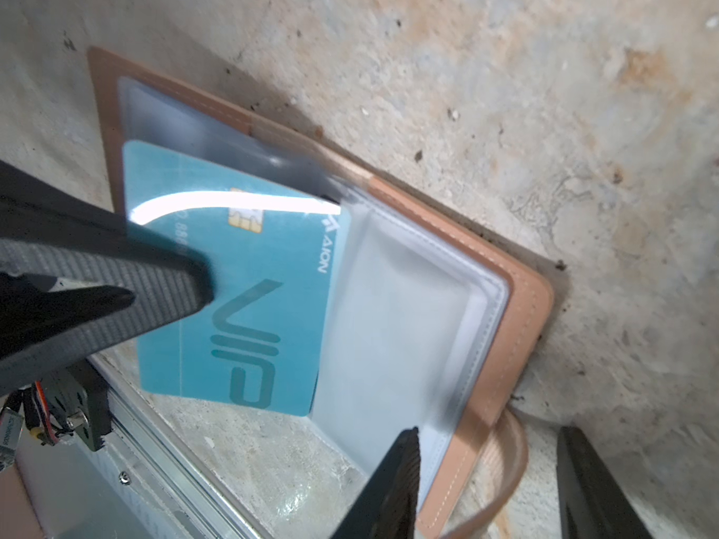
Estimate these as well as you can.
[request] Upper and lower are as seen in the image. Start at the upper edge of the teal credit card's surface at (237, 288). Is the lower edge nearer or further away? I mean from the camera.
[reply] Further away
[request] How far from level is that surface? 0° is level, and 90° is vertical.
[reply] 29 degrees
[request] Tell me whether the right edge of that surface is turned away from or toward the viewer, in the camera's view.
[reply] Toward
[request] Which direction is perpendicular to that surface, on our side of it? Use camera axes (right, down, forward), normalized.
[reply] [-0.26, 0.47, -0.84]
